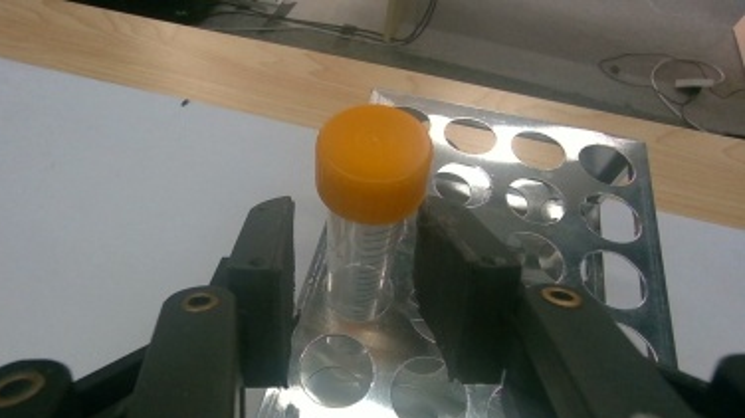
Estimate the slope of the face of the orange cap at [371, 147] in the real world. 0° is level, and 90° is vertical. 1 deg
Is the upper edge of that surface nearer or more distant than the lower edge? More distant
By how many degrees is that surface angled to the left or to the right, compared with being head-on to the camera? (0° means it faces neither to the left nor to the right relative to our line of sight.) To the right by 7 deg
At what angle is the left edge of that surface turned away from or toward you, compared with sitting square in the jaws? 0 deg
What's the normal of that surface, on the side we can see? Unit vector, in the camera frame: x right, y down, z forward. (0.09, -0.59, -0.80)
